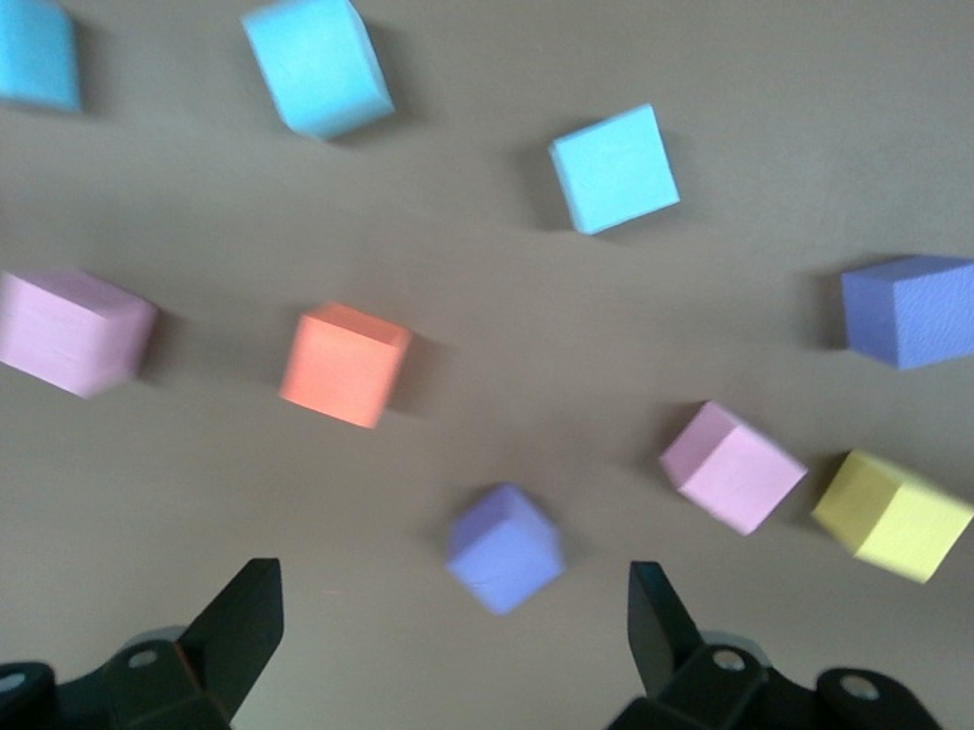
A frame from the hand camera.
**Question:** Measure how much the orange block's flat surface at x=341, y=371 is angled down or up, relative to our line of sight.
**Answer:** 16° down

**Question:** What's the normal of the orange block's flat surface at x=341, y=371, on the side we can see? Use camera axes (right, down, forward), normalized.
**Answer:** x=-0.03, y=0.26, z=-0.96

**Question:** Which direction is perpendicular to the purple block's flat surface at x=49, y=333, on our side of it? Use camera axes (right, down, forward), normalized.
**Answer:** x=-0.02, y=0.27, z=-0.96

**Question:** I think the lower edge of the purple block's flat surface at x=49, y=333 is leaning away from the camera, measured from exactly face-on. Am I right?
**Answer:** yes

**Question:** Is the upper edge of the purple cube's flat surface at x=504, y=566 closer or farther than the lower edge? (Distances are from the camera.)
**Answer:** closer

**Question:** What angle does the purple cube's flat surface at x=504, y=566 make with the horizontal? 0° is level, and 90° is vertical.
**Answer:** 3°

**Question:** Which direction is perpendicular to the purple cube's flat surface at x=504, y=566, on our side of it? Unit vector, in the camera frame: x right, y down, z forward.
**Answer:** x=0.00, y=0.23, z=-0.97

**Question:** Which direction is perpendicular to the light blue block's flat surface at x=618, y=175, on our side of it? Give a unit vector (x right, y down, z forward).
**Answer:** x=-0.04, y=0.26, z=-0.96

